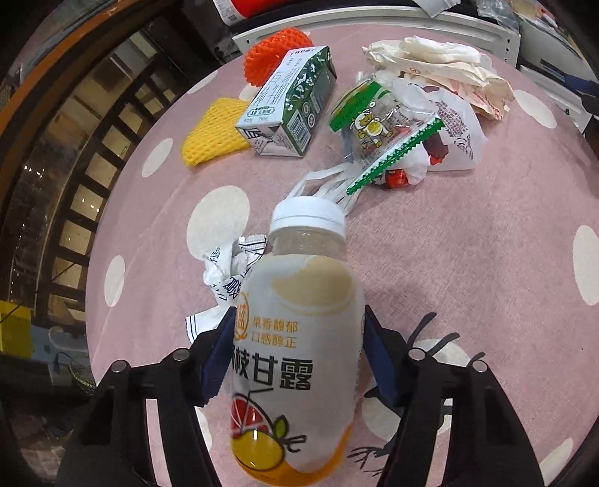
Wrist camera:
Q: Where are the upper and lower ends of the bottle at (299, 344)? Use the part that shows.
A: (307, 196) and (290, 486)
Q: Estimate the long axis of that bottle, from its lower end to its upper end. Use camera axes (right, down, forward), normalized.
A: [0.06, -0.90, 0.42]
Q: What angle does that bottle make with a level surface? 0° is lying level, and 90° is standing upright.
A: 6 degrees
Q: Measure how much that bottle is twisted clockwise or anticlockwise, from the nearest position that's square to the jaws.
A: Clockwise by 4 degrees
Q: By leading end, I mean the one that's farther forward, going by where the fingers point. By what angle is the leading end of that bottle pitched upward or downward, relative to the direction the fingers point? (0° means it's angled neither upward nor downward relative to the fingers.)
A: Up by 52 degrees
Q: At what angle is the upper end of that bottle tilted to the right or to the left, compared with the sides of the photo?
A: Right by 4 degrees
